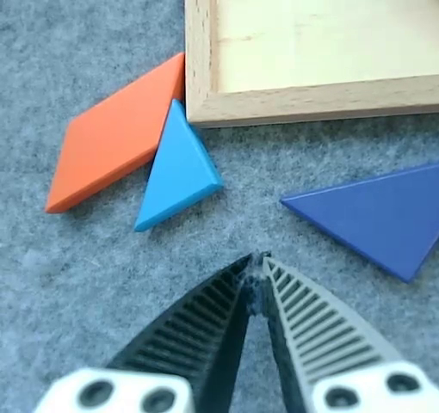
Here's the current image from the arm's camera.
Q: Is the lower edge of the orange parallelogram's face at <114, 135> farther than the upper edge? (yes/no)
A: No
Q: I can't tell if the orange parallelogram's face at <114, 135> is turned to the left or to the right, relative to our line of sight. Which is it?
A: Left
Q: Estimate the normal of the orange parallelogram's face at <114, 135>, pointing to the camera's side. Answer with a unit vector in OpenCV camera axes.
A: [-0.32, -0.07, -0.95]
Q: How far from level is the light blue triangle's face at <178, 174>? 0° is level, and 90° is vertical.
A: 1 degree
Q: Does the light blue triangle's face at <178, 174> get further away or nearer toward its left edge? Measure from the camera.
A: Further away
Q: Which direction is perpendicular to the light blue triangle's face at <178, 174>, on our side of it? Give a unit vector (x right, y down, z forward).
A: [-0.31, -0.07, -0.95]
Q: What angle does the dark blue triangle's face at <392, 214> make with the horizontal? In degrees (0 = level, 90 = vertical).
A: 2 degrees
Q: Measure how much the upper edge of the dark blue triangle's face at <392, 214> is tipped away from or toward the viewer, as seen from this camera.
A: Away by 3 degrees
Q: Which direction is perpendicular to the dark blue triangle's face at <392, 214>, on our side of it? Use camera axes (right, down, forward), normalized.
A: [-0.31, -0.07, -0.95]
